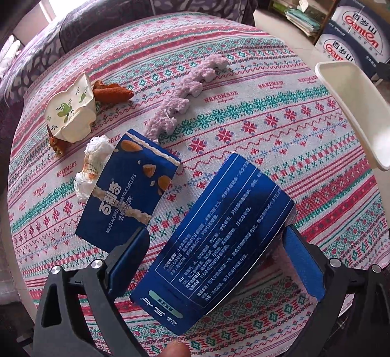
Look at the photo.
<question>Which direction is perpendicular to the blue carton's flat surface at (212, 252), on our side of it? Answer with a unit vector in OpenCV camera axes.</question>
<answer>(-0.20, -0.17, -0.97)</answer>
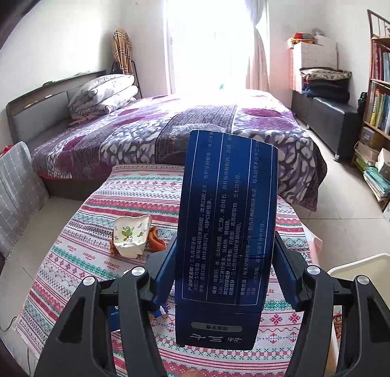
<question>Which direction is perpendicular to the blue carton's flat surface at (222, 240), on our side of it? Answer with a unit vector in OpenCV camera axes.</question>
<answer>(-0.12, -0.15, -0.98)</answer>
